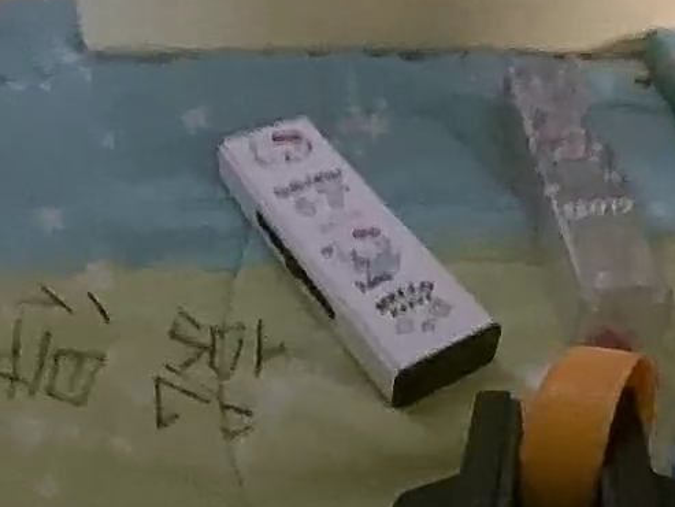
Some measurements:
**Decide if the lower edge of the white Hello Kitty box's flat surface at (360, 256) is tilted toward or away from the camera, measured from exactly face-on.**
Toward.

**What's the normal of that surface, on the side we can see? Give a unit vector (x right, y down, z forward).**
(0.02, -0.70, -0.71)

